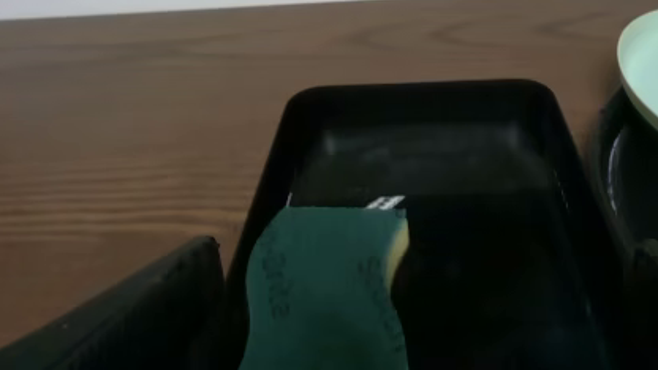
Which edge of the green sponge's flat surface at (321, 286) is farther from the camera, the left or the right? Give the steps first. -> Normal (right, down, forward): (-0.14, -0.72, -0.68)
Result: The left edge.
